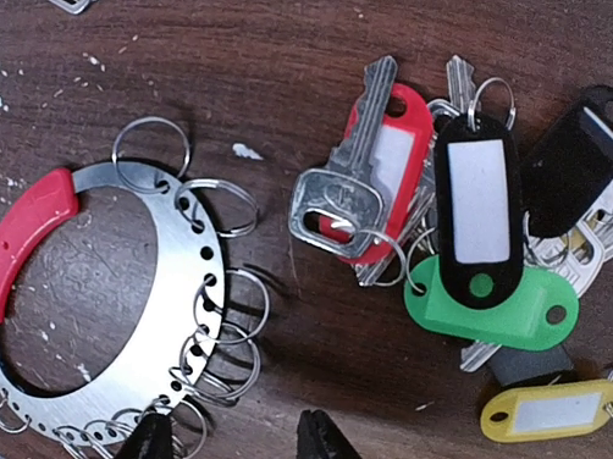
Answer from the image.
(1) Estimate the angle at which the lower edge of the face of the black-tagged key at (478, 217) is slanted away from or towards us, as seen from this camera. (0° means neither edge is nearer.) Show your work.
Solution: Normal (right, down, forward): [-0.26, 0.07, -0.96]
Result: away by 3°
